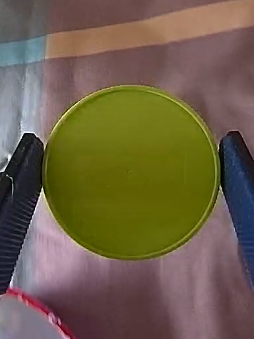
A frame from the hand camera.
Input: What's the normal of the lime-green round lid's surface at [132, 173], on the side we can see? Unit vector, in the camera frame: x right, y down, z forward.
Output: [-0.10, 0.01, -0.99]
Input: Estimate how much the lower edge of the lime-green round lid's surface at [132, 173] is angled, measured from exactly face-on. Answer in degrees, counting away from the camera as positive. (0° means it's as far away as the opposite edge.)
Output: 1
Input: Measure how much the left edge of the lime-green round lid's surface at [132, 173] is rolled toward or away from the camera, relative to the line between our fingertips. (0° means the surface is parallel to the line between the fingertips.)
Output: away from the camera by 5 deg
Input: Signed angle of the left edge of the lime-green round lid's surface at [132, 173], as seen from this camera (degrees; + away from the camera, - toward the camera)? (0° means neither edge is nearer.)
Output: 5
